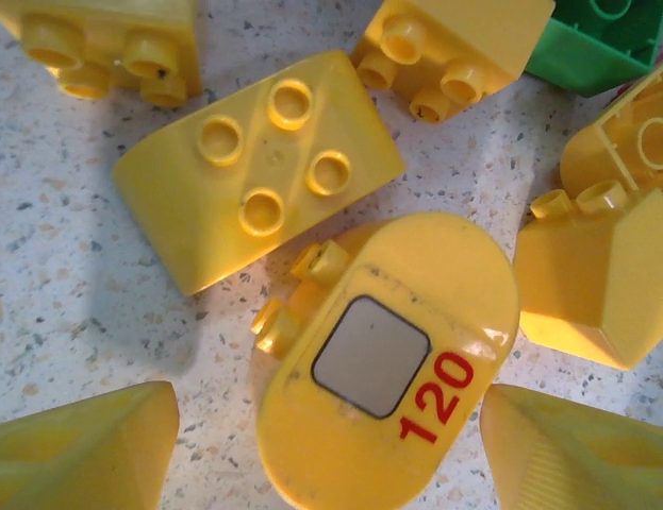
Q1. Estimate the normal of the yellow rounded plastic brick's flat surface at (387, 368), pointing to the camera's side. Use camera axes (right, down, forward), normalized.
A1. [0.22, 0.01, -0.97]

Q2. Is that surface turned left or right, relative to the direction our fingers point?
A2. Right

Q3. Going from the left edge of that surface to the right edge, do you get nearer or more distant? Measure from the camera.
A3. More distant

